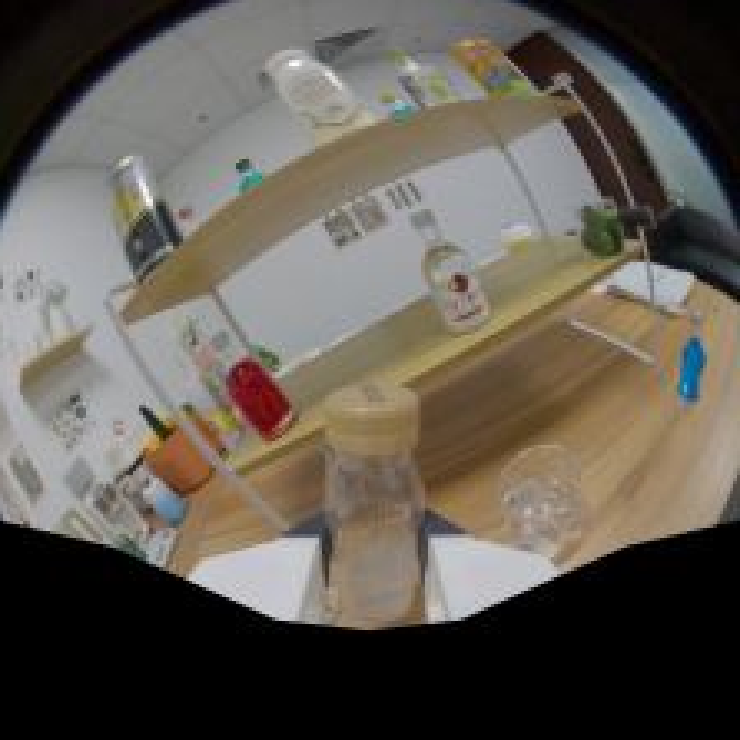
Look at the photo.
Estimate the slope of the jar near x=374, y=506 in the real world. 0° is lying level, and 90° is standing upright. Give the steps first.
Ends: lower x=377, y=622; upper x=370, y=386
Axis, upper to lower (right, down, forward): x=0.03, y=0.99, z=0.12
Up: x=-0.48, y=-0.80, z=-0.35
Result: 58°
